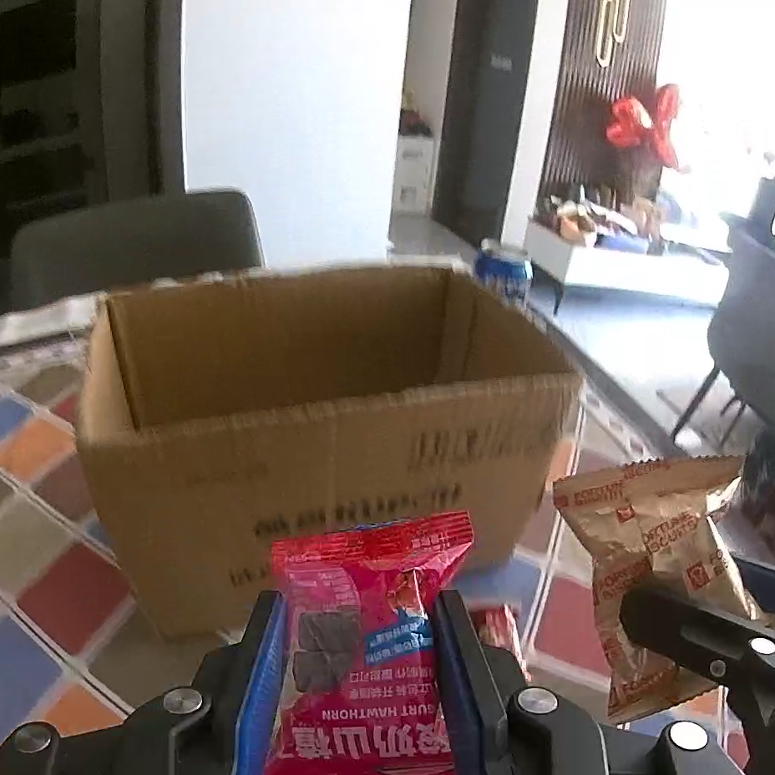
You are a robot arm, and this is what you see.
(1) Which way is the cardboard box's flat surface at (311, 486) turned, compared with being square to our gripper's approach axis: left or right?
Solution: right
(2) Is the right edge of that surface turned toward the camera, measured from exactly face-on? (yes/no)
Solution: no
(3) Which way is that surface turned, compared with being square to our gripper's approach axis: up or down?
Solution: down
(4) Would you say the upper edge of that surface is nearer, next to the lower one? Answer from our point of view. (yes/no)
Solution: yes
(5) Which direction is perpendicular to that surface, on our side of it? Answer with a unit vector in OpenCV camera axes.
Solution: [0.34, 0.57, -0.75]
